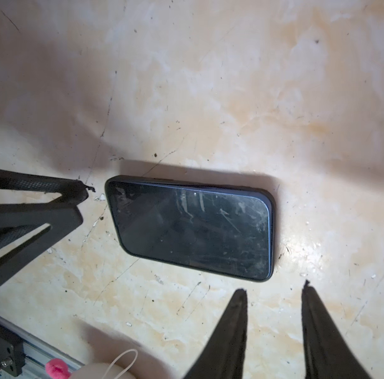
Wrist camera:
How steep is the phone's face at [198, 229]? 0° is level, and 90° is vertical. 3 degrees
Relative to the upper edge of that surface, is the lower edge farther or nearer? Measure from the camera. Farther
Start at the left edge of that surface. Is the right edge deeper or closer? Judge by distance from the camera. Closer
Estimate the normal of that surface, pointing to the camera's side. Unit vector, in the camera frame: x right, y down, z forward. (-0.55, 0.32, -0.77)
